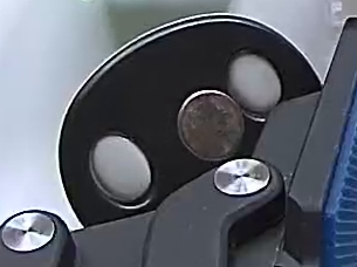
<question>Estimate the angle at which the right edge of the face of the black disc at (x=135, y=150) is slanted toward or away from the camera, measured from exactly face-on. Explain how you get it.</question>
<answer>Normal (right, down, forward): (-0.16, 0.11, -0.98)
Result: Toward by 13°.</answer>
